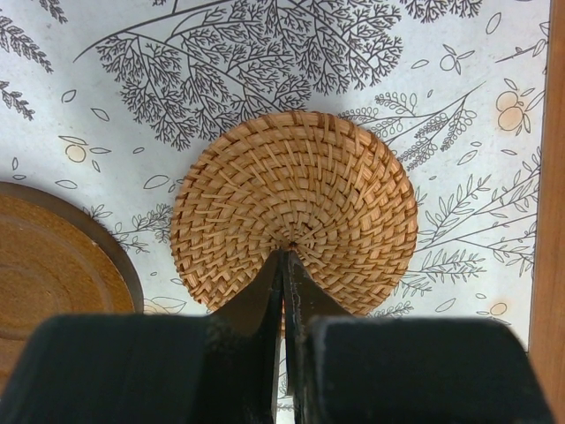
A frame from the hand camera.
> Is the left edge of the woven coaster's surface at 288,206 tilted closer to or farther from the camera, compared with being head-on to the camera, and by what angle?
closer to the camera by 3°
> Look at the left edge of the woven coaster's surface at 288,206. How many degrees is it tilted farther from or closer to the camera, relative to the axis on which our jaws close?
closer to the camera by 3°
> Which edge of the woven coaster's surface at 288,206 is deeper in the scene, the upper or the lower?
the lower edge
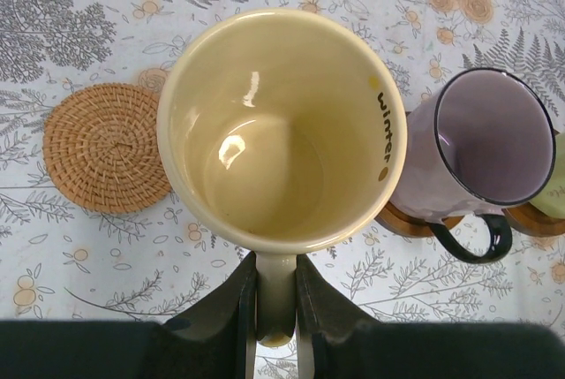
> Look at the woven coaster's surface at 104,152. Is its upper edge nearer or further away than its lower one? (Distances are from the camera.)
further away
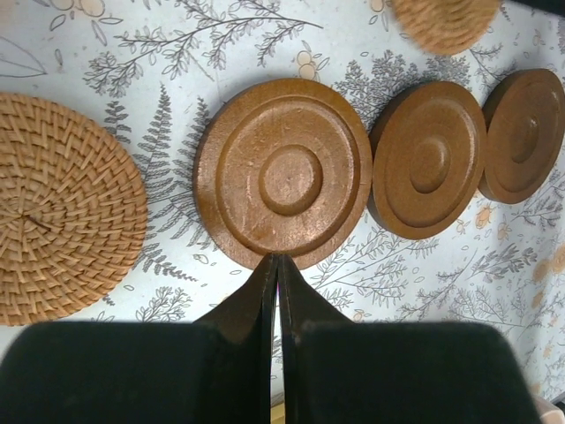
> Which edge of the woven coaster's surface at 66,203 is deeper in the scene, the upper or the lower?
the lower edge
